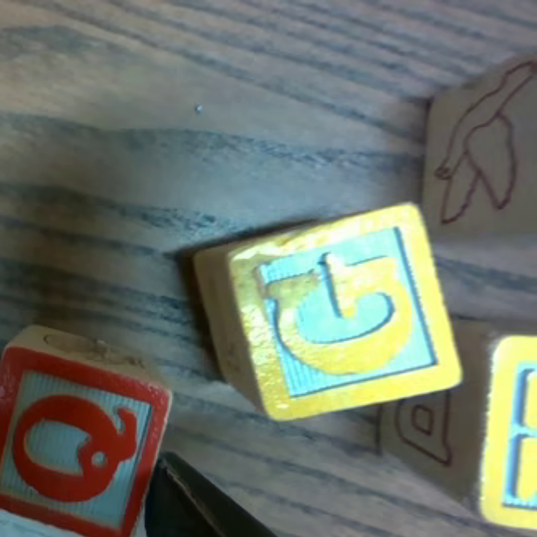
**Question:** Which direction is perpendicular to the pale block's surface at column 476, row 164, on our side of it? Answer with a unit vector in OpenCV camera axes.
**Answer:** (-0.95, -0.06, -0.32)

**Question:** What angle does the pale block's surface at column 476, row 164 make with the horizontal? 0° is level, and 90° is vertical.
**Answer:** 88 degrees.

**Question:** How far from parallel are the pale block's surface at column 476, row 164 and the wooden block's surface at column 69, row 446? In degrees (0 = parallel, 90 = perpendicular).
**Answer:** 89 degrees.

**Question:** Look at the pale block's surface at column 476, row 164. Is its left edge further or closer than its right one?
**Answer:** Further.

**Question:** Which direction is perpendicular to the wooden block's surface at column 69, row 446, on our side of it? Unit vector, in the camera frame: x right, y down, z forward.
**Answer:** (0.30, 0.00, -0.95)

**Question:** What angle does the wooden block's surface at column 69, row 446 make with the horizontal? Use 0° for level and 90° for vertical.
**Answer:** 1 degree.

